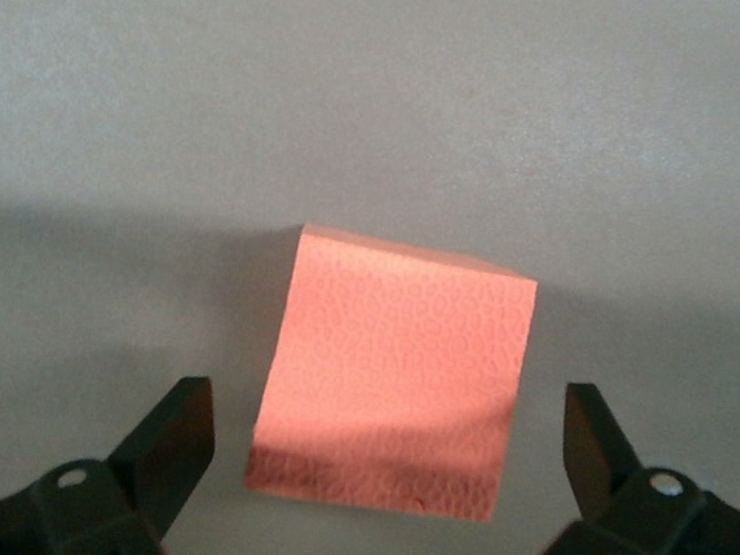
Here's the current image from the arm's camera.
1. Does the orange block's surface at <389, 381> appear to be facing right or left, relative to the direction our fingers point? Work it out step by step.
Normal (right, down, forward): [0.07, 0.09, -0.99]
Fingers: [0.10, -0.23, 0.97]
Result: Right
